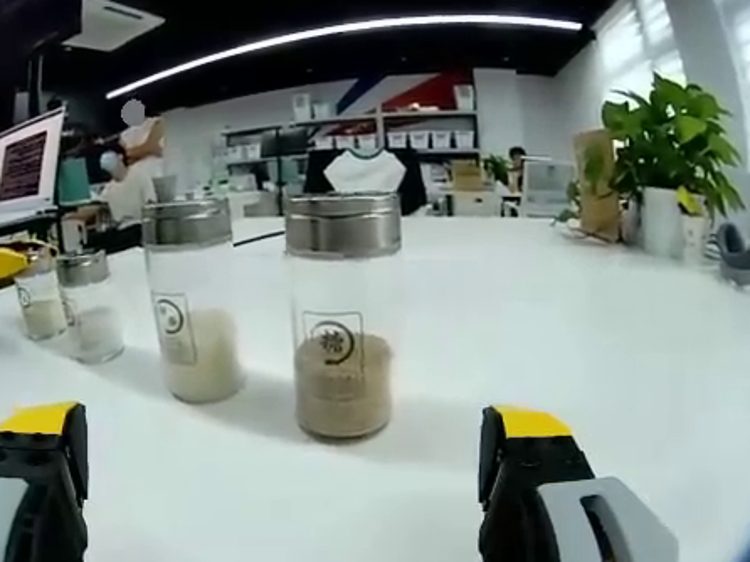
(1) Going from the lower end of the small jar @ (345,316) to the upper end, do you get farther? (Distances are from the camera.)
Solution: nope
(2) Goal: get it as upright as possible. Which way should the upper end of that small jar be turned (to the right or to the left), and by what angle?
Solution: turn it 1° to the left
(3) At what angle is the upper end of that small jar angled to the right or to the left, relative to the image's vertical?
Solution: 0°
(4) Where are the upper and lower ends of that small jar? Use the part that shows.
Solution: (343,193) and (342,438)
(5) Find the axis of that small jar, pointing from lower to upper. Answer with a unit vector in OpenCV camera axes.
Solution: x=0.01, y=-0.96, z=-0.29
